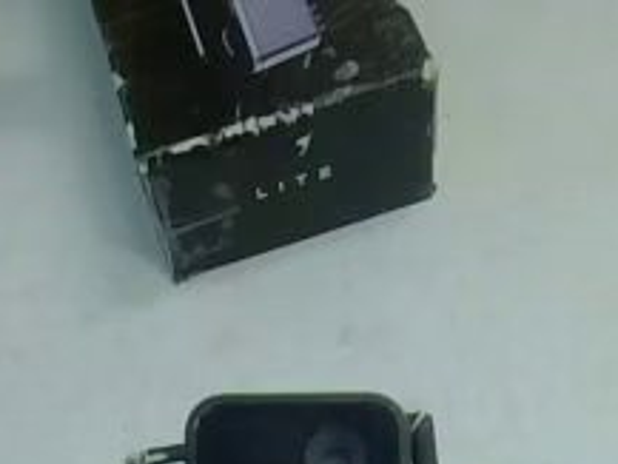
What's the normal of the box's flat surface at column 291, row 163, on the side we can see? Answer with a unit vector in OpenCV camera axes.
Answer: (0.27, 0.59, -0.76)
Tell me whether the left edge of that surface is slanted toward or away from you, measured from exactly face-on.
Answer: Toward.
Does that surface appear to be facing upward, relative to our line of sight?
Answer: No.
